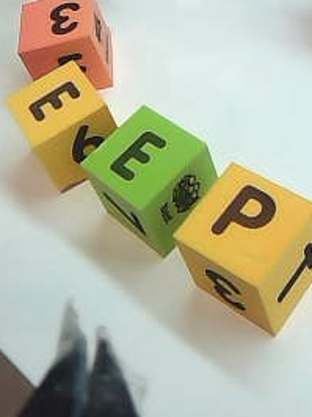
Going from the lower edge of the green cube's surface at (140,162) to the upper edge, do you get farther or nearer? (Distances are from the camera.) farther
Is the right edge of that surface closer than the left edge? yes
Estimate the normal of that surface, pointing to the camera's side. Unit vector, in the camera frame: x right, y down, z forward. x=-0.25, y=-0.53, z=-0.81
